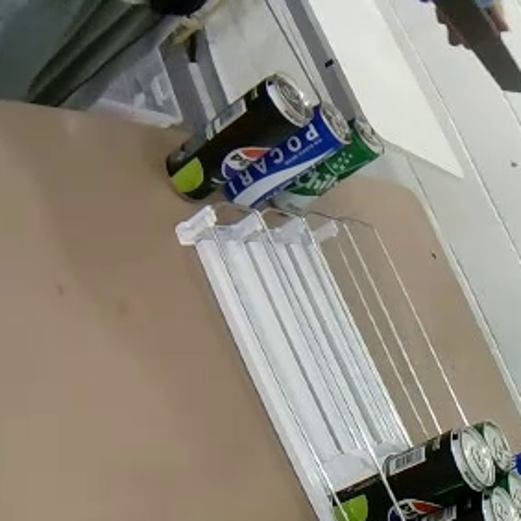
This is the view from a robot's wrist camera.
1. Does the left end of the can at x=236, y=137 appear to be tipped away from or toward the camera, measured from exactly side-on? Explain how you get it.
Ends: left x=174, y=187; right x=300, y=90
Axis, right to left (right, down, forward): x=-0.72, y=0.47, z=0.51
Result: away
